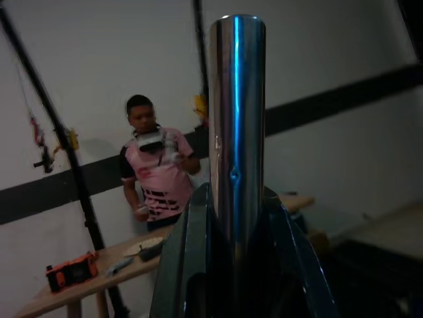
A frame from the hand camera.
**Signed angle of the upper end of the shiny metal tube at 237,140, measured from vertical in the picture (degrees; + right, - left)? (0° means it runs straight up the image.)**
0

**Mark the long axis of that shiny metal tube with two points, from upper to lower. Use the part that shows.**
238,15 and 236,258

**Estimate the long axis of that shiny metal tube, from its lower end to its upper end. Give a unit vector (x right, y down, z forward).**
[0.00, -1.00, -0.03]

